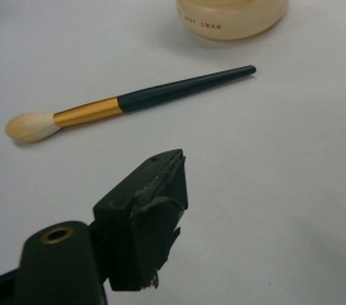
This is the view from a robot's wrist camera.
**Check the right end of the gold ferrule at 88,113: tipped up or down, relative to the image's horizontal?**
Up

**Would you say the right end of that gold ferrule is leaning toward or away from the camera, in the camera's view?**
Toward

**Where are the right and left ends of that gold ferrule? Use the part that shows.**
119,105 and 54,121

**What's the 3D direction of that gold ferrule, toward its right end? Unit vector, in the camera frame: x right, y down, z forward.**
[0.94, -0.28, -0.22]

